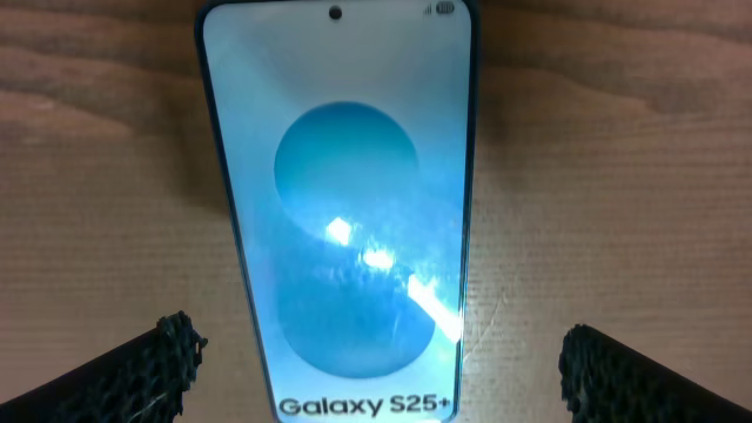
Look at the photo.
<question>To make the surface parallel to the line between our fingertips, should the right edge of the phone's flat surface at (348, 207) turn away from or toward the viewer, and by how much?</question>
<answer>Turn it 1 degree toward the viewer</answer>
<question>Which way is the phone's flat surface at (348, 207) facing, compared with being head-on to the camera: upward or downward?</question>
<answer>Downward</answer>
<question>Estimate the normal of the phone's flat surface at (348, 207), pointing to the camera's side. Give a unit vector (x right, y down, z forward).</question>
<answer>x=0.01, y=0.38, z=-0.93</answer>
